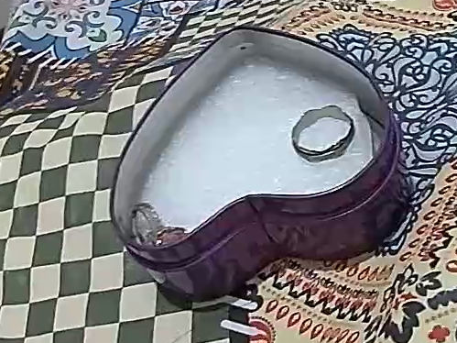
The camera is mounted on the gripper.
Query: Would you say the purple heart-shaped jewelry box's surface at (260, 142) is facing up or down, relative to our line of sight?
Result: Up.
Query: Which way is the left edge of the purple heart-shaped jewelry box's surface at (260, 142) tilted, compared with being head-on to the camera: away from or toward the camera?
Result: Away from the camera.
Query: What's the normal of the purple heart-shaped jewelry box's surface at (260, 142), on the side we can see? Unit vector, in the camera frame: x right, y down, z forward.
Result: x=-0.38, y=-0.65, z=-0.66
